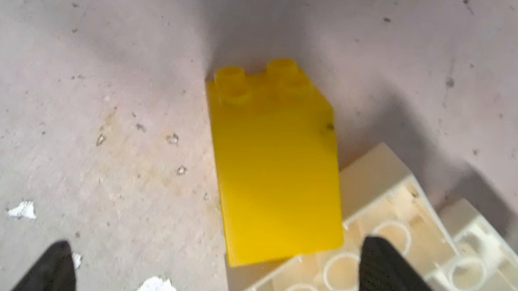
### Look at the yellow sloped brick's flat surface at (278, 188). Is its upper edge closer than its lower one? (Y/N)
Y

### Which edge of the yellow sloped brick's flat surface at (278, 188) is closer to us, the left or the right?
The left edge

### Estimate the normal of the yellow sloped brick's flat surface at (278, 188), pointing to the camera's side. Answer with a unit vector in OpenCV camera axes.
x=0.16, y=0.45, z=-0.88

